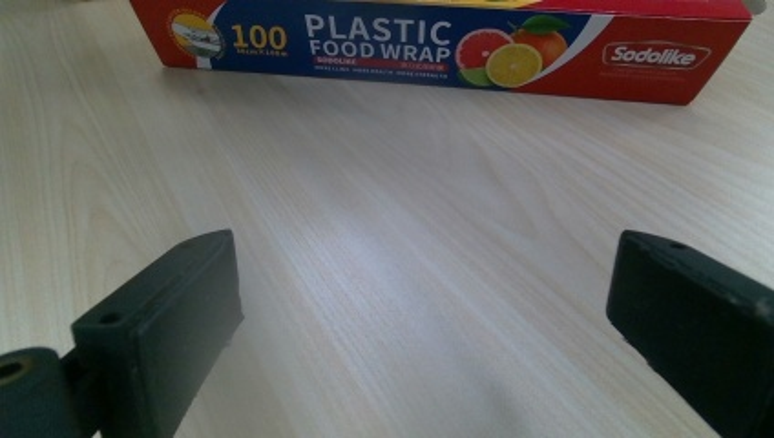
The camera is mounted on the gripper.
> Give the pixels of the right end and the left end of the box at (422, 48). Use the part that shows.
(734, 60) and (139, 40)
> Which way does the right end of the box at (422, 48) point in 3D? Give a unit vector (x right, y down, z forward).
(0.99, 0.10, -0.14)
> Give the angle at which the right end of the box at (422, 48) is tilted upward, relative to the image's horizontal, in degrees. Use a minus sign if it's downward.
-2
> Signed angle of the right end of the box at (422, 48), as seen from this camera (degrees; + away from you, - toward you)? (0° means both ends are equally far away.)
-7
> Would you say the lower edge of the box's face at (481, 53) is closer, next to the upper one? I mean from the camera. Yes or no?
No
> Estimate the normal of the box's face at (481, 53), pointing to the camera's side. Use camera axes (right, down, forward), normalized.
(-0.17, 0.76, -0.63)
